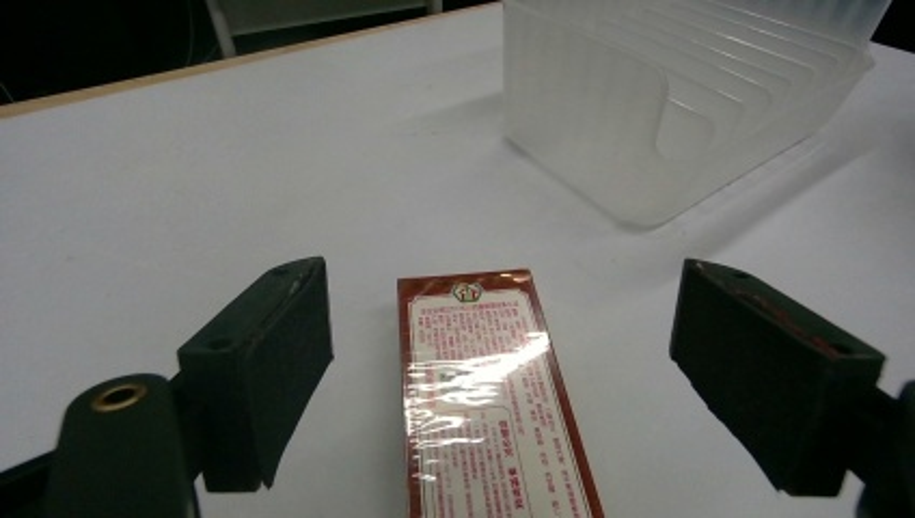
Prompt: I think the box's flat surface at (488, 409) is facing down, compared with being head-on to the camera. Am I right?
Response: no

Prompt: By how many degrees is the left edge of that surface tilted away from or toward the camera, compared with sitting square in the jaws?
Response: 1 degree toward the camera

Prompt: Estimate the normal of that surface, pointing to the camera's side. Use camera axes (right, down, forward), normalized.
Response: x=0.01, y=-0.72, z=-0.70

